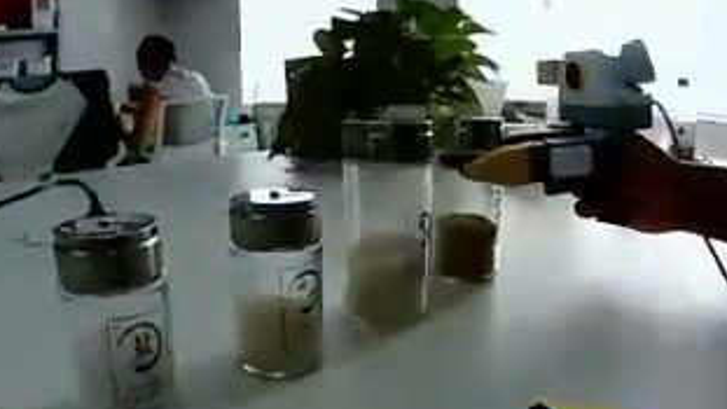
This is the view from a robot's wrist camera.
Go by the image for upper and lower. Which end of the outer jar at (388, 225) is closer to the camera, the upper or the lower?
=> Upper
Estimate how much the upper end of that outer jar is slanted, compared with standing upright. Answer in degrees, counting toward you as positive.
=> -2
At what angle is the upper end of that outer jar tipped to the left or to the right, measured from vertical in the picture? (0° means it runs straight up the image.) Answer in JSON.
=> {"direction": "right", "degrees": 2}
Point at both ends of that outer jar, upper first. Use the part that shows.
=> (389, 120) and (382, 330)
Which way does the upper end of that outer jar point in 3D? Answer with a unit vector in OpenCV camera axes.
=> [0.02, -0.99, -0.16]
